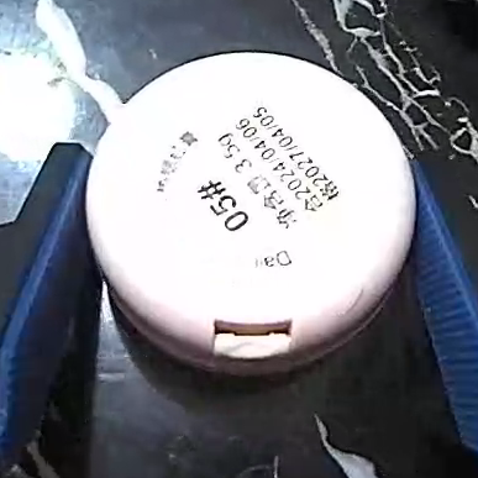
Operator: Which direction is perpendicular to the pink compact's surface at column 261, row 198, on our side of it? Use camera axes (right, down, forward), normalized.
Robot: (0.04, -0.35, -0.94)
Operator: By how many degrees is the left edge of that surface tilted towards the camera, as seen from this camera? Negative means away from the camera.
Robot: 4
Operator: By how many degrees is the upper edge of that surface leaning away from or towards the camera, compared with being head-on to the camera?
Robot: away from the camera by 24 deg
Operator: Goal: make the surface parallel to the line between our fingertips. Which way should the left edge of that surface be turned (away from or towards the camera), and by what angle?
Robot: turn it away from the camera by 2 deg
